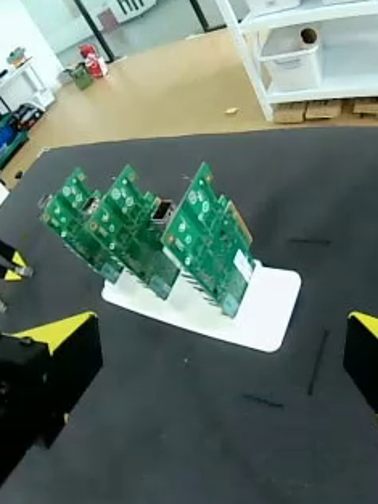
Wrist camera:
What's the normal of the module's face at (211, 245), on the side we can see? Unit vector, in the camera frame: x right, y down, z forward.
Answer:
[0.79, 0.13, -0.59]
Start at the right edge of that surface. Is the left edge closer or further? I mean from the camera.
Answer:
closer
